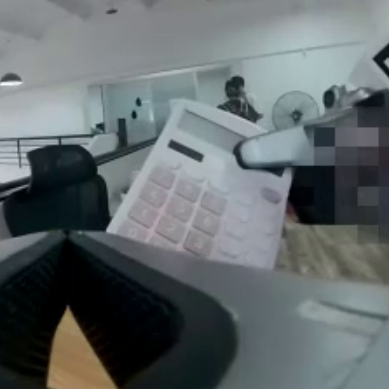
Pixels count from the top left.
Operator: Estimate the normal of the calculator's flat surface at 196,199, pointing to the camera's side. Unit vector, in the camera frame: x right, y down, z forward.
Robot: [0.27, -0.41, -0.87]
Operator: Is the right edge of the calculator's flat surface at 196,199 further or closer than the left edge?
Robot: further
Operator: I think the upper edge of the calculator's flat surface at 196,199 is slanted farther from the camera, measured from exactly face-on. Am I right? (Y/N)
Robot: Y
